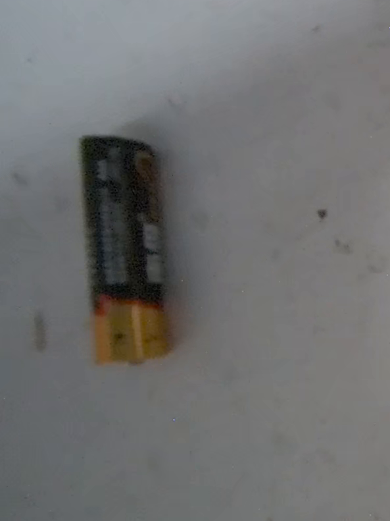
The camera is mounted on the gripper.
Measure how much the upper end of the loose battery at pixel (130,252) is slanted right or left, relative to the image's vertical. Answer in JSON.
{"direction": "left", "degrees": 1}
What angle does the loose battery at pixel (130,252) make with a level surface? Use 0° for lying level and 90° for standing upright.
3°.
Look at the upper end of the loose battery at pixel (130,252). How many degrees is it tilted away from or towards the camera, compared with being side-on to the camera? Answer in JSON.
{"direction": "away", "degrees": 3}
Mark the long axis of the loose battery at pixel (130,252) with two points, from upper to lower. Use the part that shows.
(128,138) and (132,364)
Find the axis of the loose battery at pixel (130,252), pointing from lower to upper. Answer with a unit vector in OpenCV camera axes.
[0.00, -1.00, 0.05]
